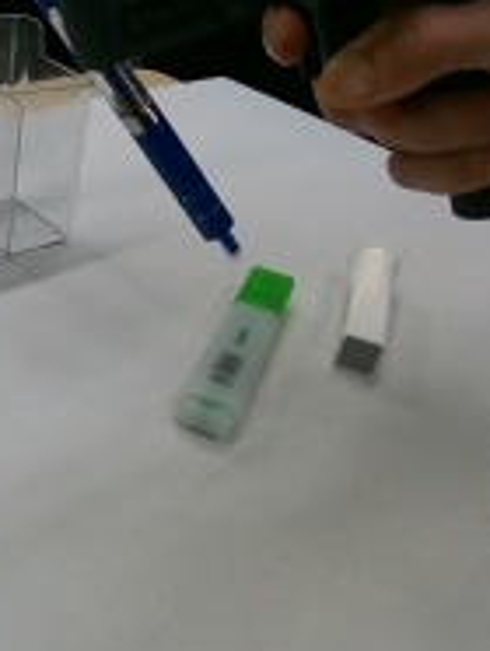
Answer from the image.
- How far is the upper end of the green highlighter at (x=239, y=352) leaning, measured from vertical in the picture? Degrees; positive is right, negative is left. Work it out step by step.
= Ends: upper (x=276, y=271); lower (x=202, y=432)
Result: 25
